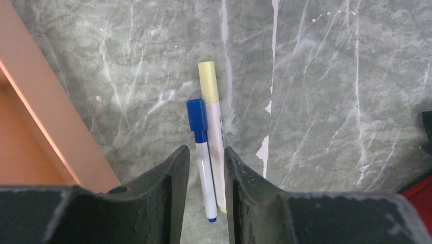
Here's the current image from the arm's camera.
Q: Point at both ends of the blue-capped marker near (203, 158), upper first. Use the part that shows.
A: (194, 99) and (213, 221)
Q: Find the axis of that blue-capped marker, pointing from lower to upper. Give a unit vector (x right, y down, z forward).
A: [-0.13, -0.96, -0.25]
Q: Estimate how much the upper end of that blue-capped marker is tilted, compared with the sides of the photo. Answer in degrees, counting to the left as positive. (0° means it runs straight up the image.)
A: 9
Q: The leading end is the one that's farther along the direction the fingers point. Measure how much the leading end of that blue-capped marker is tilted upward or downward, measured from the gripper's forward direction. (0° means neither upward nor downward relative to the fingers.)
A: 54° up
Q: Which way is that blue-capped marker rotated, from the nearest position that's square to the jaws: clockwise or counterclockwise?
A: CCW
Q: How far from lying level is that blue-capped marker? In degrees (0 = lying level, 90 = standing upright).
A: 4°
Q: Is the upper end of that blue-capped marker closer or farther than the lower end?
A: closer
